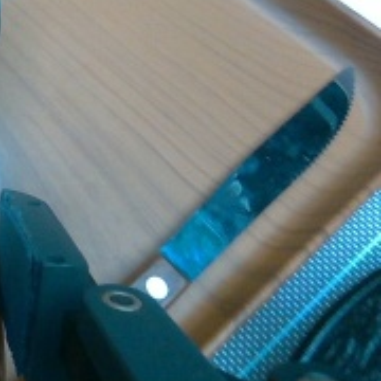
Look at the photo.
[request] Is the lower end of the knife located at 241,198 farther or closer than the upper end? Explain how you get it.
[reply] Ends: lower 145,295; upper 365,74
Axis, upper to lower (right, down, forward): [-0.53, 0.58, -0.62]
Result: closer
